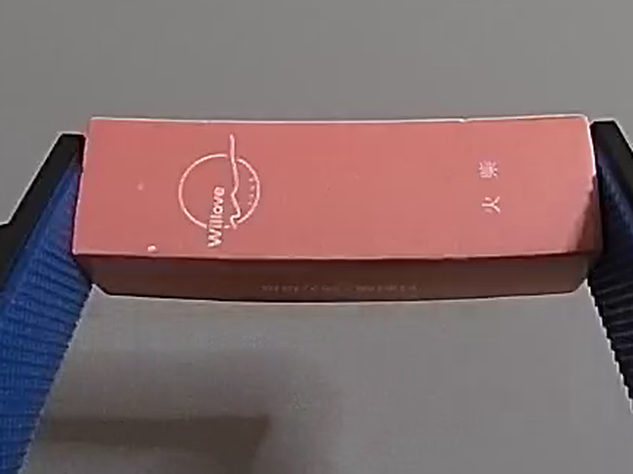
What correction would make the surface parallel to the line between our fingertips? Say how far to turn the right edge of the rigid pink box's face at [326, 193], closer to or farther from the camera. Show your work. Normal (right, down, forward): (-0.05, -0.30, -0.95)
Line between the fingertips: (1.00, 0.01, -0.02)
Result: turn it farther from the camera by 2 degrees
